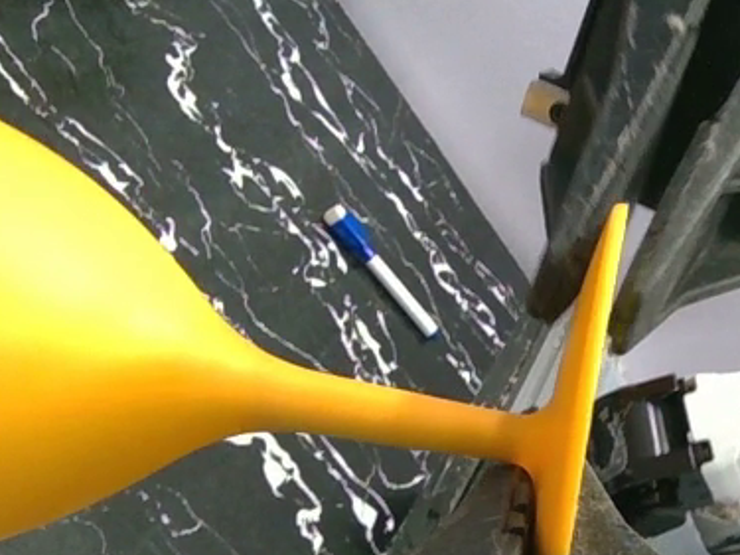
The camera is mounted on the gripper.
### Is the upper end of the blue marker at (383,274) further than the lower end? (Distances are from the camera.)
No.

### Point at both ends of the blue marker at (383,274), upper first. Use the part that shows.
(328,209) and (436,336)

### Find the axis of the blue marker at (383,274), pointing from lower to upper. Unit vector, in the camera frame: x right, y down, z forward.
(-0.63, -0.74, -0.26)

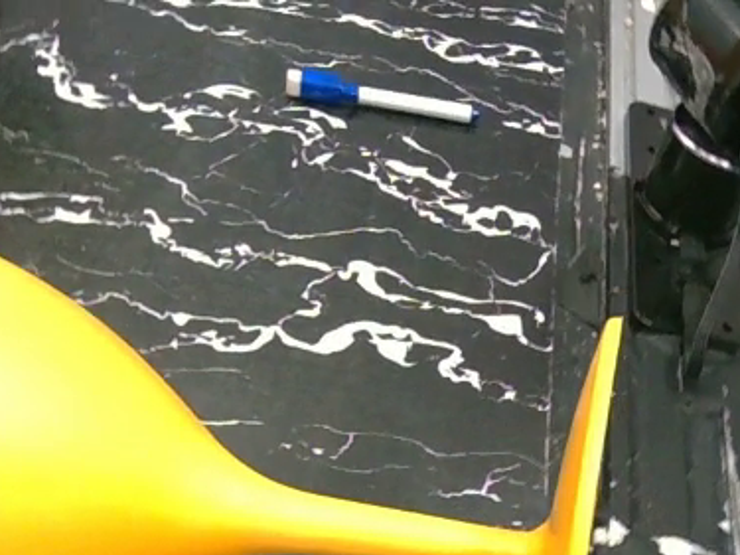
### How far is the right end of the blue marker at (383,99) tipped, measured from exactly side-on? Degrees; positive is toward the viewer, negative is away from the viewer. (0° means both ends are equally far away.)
-6

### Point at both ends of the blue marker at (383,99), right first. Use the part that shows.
(475,116) and (286,81)

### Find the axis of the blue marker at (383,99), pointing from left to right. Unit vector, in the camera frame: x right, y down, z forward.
(0.99, 0.10, 0.11)

